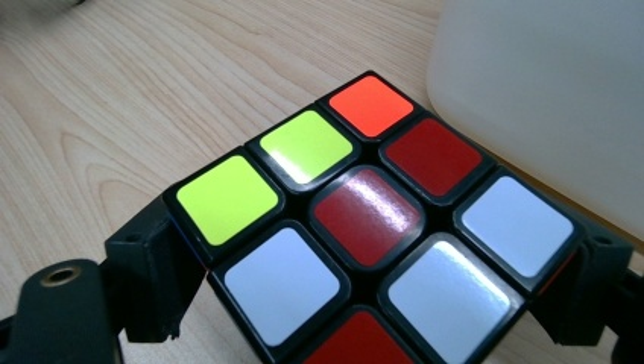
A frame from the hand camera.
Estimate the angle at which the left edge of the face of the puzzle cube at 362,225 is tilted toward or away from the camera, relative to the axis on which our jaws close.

1 deg away

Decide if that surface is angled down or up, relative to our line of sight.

Up

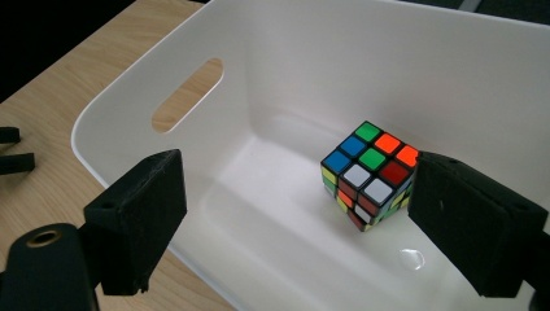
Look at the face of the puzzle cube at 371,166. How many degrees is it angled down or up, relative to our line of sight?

28 deg up

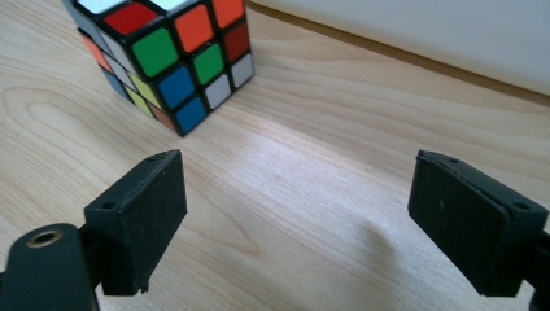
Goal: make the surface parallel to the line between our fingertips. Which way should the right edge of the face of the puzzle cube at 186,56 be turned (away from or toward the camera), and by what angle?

Turn it 49 deg toward the camera

